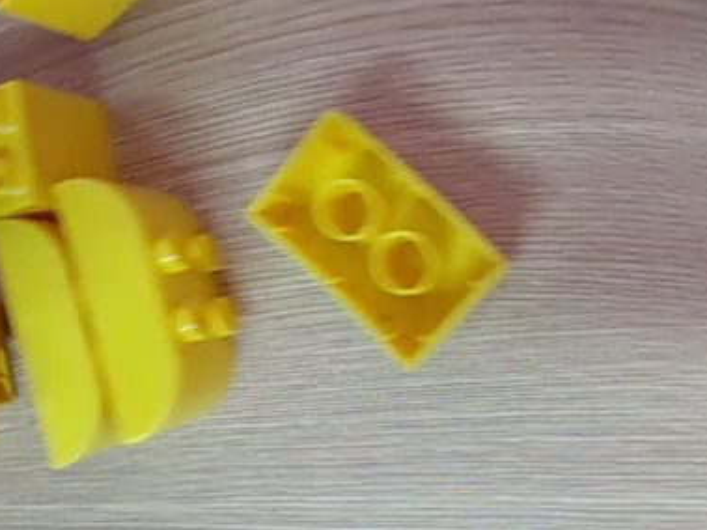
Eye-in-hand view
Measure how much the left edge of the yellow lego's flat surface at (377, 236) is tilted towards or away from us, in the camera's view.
Away from us by 15°
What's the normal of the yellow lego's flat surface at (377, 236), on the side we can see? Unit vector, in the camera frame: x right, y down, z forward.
(-0.29, -0.02, -0.96)
